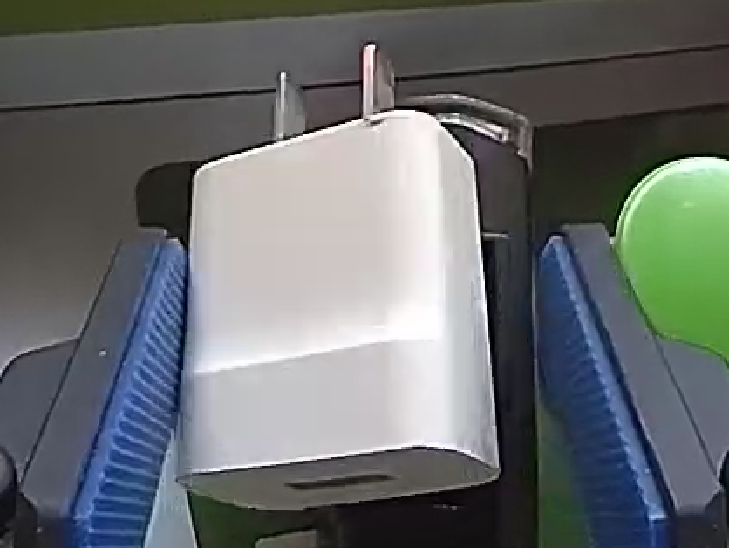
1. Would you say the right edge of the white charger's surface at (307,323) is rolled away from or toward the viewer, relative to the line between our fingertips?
toward
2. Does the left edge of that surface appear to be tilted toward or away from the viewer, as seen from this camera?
away
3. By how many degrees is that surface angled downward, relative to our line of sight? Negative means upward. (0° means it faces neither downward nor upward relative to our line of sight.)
-21
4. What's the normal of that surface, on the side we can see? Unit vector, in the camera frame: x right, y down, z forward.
[-0.37, -0.36, -0.86]
